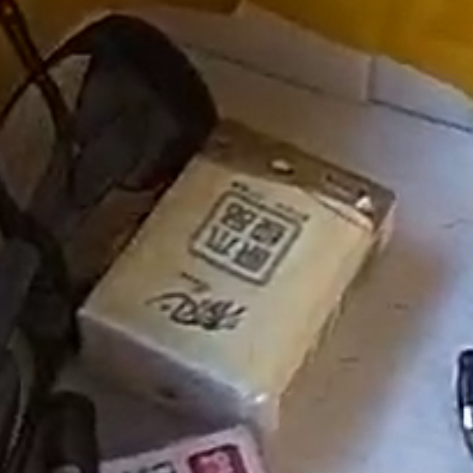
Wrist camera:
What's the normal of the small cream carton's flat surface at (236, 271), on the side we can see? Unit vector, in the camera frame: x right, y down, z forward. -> x=0.04, y=-0.64, z=-0.77
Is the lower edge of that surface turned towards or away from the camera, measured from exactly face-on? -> towards
